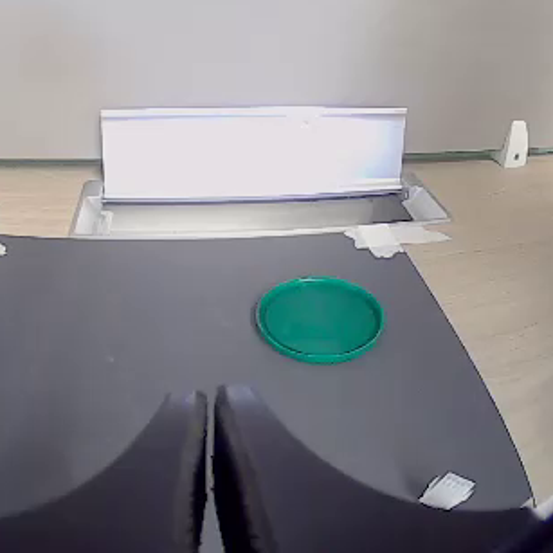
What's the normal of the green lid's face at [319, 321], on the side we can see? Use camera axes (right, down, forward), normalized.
(0.07, -0.79, -0.61)
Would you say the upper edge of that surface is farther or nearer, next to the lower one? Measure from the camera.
Farther.
